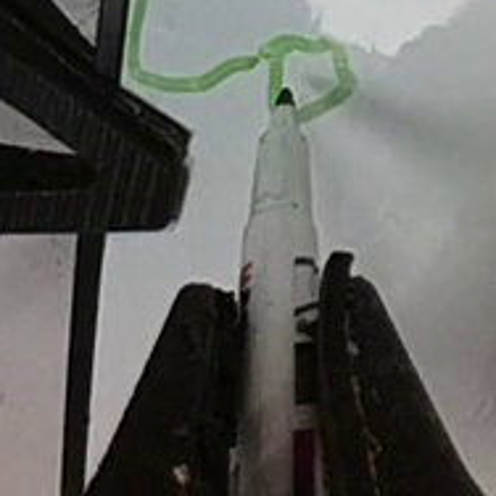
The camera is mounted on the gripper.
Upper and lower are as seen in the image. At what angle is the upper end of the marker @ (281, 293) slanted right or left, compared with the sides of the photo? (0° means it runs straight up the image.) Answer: 1 degree right
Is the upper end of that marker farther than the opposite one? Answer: yes
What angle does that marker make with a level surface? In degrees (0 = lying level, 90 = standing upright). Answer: 24 degrees
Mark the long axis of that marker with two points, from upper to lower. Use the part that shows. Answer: (285, 90) and (276, 495)
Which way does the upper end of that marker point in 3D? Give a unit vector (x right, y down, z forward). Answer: (0.04, -0.61, 0.79)
